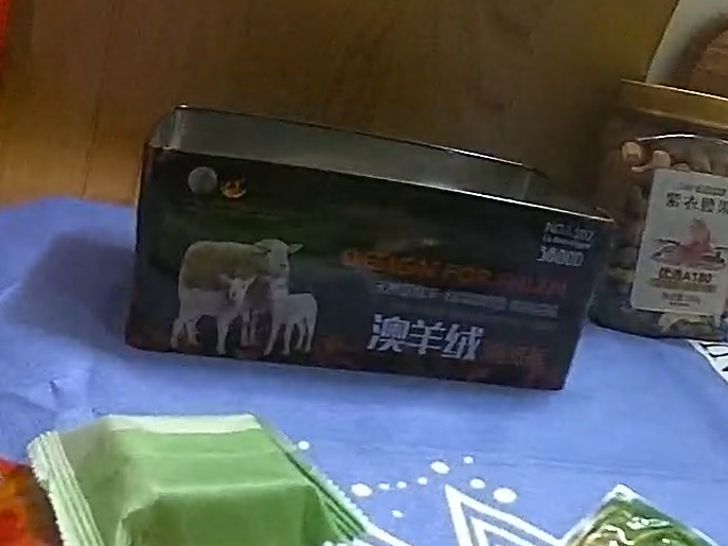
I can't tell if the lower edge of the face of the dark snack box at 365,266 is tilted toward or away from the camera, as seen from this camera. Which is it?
away
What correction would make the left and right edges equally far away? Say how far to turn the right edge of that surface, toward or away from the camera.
turn it 9° toward the camera
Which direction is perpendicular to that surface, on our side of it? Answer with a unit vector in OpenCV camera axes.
x=0.15, y=0.30, z=-0.94
